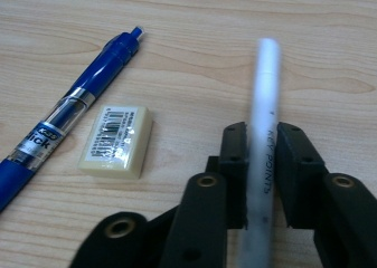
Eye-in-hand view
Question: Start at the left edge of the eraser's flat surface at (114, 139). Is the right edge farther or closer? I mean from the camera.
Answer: Closer.

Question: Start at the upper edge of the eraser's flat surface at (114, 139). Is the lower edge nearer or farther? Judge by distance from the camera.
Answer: Nearer.

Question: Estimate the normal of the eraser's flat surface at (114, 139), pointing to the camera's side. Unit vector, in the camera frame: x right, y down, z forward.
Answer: (-0.17, -0.46, -0.87)

